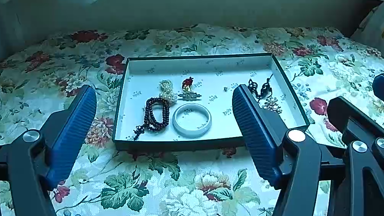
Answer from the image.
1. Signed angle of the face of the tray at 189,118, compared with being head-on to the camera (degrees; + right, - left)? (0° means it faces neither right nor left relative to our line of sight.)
3
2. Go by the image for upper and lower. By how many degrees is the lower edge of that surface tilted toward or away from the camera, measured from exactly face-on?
Toward the camera by 37°
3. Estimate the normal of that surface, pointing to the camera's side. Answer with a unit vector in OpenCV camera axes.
x=0.05, y=-0.64, z=-0.77
